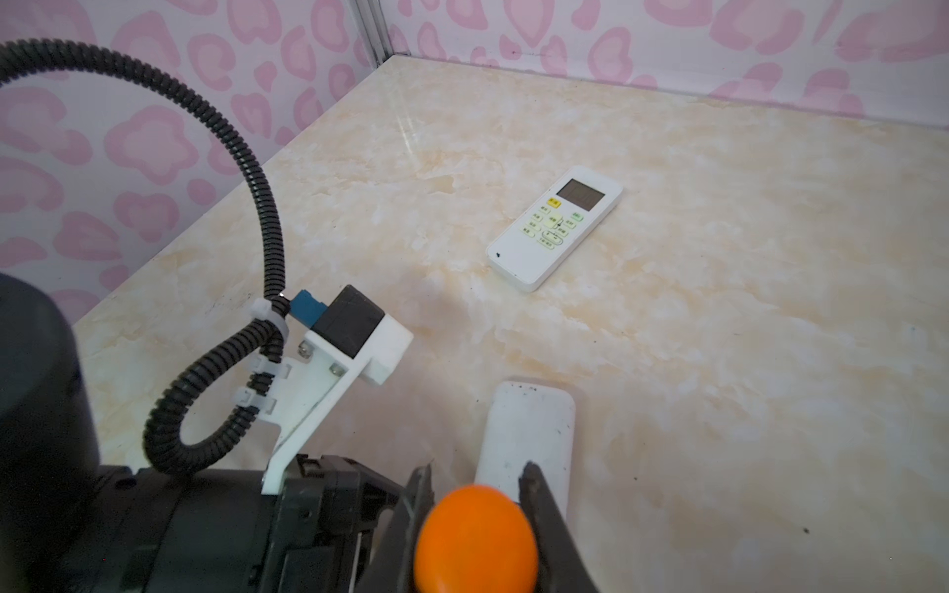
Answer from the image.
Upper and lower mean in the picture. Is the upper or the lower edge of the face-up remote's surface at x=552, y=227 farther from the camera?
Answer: Upper
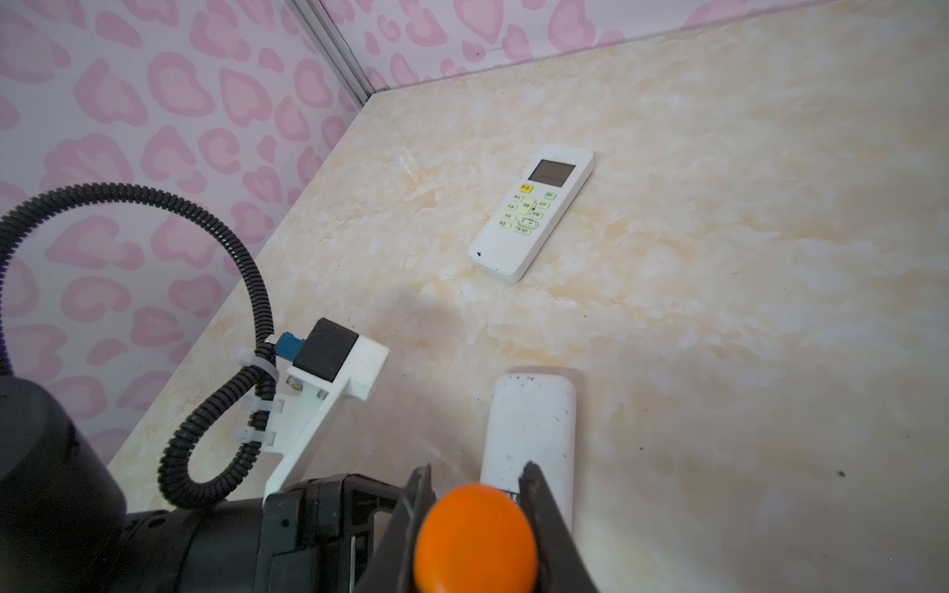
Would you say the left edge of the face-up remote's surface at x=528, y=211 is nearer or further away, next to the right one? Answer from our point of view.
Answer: Further away
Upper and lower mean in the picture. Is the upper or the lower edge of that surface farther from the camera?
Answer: Upper
